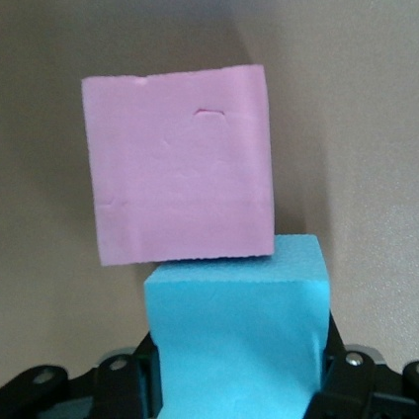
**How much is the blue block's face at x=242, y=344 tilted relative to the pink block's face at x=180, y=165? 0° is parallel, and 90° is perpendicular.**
2°

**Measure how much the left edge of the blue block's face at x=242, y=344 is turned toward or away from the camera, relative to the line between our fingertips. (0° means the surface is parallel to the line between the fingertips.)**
2° away

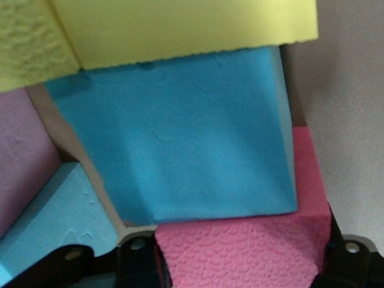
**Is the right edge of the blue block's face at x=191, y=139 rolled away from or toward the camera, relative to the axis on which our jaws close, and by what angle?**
2° toward

